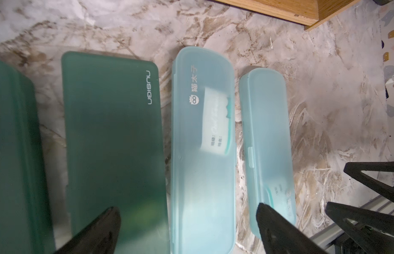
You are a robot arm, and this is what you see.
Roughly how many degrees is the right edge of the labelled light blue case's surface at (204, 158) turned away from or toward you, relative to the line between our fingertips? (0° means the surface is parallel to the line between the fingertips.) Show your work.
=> Normal (right, down, forward): x=0.46, y=-0.06, z=-0.89
Line between the fingertips: x=1.00, y=0.00, z=0.06
Result: Away by 24°.
